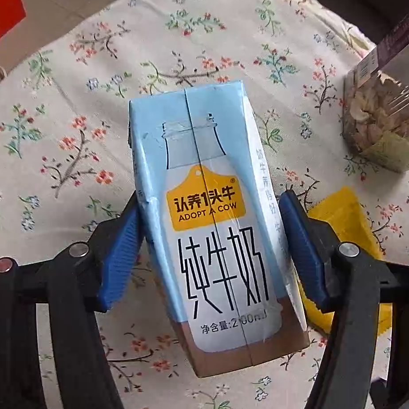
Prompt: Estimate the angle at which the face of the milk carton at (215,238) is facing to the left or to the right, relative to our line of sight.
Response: To the right by 3 degrees.

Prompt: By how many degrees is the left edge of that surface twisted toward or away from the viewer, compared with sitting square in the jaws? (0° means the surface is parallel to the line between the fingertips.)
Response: Toward the viewer by 2 degrees.

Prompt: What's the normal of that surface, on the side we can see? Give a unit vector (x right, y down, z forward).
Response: [0.01, -0.08, -1.00]

